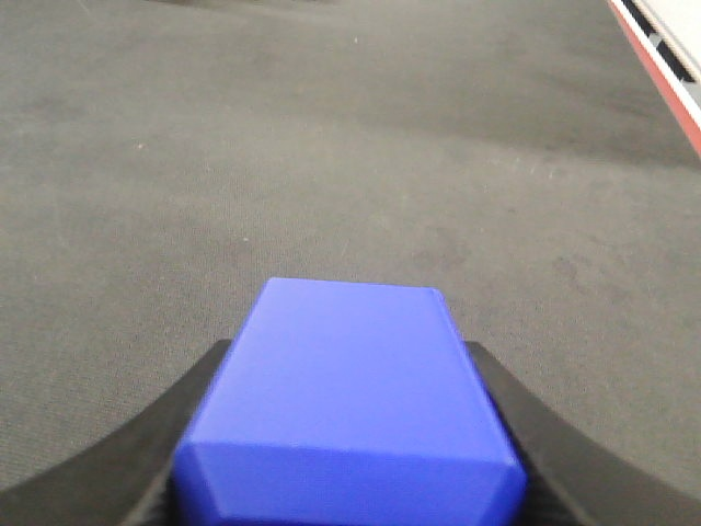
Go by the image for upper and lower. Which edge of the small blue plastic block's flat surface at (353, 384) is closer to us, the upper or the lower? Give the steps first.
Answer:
Normal (right, down, forward): [0.07, -0.92, -0.38]
Result: The lower edge
